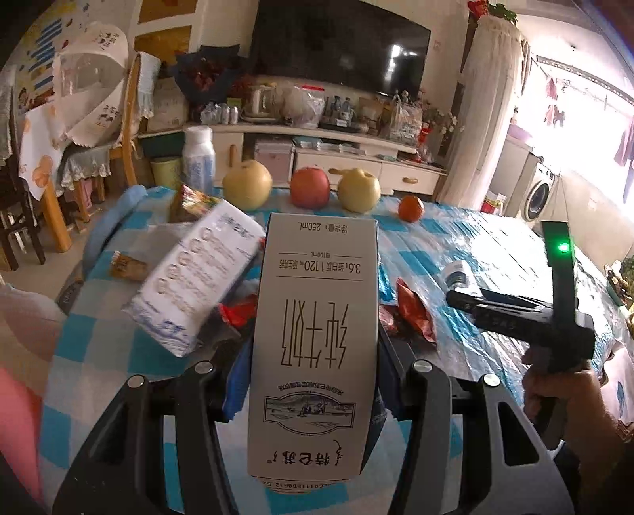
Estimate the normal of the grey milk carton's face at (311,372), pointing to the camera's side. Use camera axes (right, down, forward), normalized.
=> [0.04, -0.34, -0.94]
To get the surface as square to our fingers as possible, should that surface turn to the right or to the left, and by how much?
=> turn it left by 1 degree
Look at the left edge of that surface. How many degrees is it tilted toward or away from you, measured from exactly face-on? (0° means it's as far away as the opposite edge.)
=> toward by 1 degree
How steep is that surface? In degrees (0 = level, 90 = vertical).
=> 33 degrees
